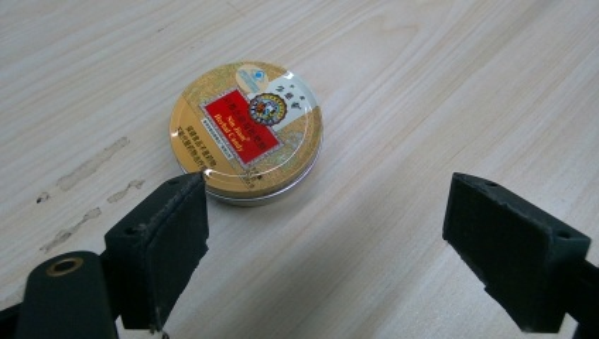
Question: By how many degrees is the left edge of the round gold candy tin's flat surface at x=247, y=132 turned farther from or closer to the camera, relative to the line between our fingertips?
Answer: 2 degrees closer.

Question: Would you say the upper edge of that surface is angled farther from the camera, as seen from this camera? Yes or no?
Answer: Yes.

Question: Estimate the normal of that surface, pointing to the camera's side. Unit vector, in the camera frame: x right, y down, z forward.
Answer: (0.03, -0.38, -0.92)

